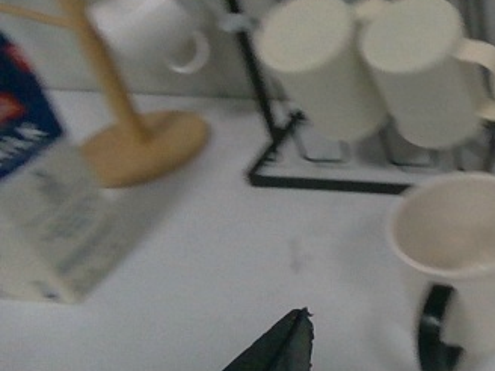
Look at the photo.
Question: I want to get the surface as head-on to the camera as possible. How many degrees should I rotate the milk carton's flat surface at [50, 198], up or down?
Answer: Turn it 8 degrees up.

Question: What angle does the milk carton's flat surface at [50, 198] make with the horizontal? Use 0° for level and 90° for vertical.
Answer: 88 degrees.

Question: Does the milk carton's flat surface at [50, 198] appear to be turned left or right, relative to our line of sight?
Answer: Right.

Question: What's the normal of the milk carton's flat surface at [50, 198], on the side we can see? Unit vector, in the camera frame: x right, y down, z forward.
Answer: x=0.86, y=0.10, z=-0.51

